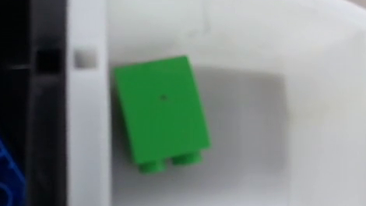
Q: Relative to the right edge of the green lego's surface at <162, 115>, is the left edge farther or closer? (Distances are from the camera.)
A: Closer
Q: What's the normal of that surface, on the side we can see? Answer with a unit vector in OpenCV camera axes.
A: x=0.25, y=-0.16, z=-0.96
